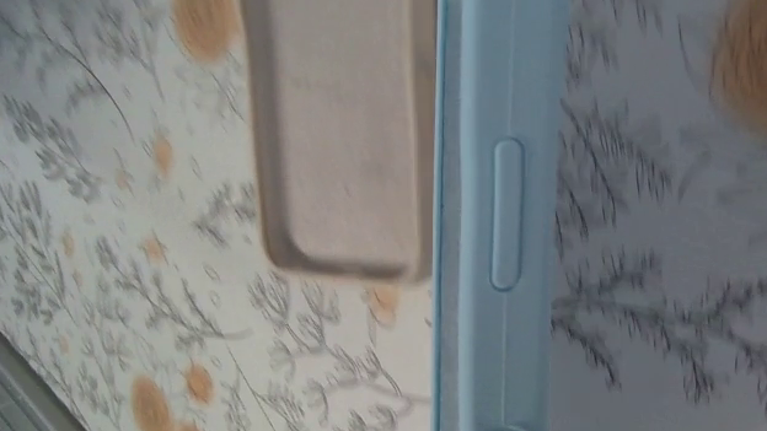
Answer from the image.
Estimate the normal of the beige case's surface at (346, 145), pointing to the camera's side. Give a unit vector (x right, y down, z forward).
x=-0.70, y=0.04, z=-0.72
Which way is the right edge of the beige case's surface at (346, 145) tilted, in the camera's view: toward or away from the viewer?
Toward the viewer.
